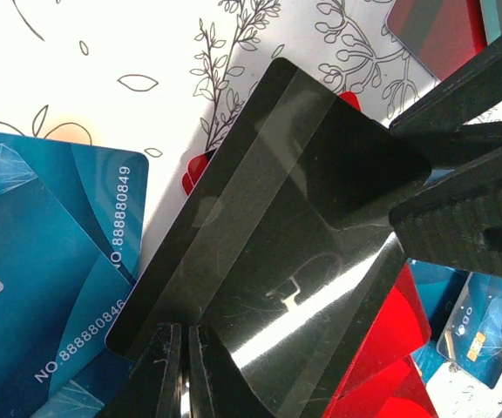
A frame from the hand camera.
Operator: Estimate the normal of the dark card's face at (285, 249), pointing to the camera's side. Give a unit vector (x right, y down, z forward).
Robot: x=0.38, y=0.09, z=-0.92
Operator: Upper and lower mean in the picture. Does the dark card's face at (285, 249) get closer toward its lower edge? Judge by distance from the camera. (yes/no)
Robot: No
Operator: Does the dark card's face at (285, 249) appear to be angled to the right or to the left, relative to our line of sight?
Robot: Right
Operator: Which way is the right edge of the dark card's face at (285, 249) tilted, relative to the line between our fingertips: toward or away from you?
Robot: Away
